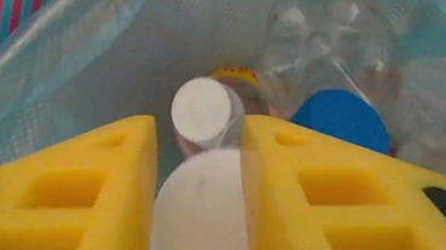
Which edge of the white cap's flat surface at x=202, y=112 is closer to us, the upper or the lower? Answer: the lower edge
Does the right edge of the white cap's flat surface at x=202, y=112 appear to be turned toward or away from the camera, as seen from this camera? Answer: toward the camera
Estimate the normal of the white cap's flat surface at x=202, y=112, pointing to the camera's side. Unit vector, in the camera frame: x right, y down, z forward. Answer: [-0.21, -0.19, -0.96]
